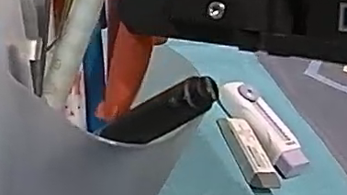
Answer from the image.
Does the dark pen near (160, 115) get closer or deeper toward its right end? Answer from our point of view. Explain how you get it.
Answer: Ends: right (217, 86); left (103, 143)
Axis, left to right (right, down, forward): (0.72, -0.37, -0.59)
Result: closer
